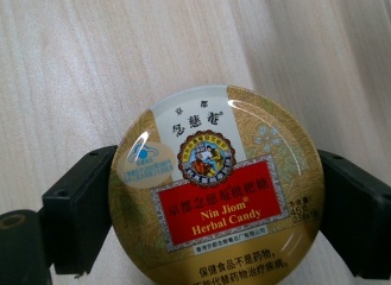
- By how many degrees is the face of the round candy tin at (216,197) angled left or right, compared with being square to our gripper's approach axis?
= Left by 2°.
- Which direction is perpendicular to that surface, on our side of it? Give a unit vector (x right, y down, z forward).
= [0.02, -0.02, -1.00]
